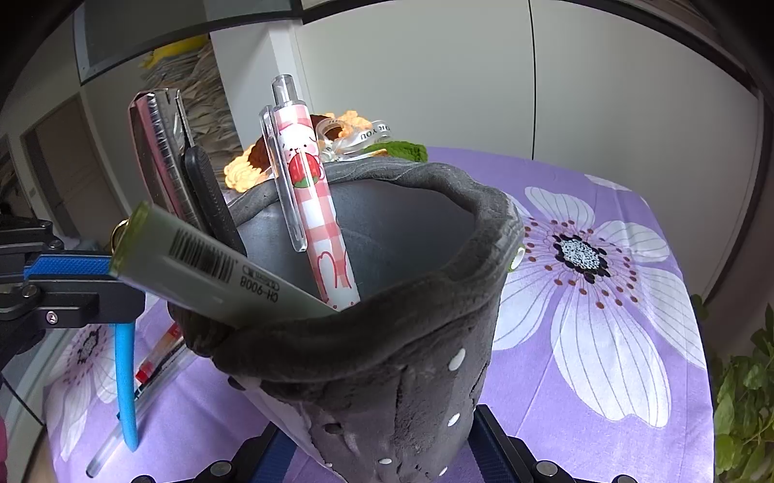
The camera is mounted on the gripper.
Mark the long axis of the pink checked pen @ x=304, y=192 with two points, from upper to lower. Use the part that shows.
x=270, y=77 and x=343, y=309
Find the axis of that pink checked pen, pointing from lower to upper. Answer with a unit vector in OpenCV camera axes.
x=-0.28, y=-0.96, z=-0.08
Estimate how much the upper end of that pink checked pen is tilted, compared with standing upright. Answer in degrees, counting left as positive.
1
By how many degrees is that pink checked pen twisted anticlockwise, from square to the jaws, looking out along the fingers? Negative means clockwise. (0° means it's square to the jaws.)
17
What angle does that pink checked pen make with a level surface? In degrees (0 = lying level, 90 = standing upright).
61°
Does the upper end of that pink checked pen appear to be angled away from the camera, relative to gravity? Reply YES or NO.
YES
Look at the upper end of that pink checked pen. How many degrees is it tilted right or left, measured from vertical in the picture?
18° left
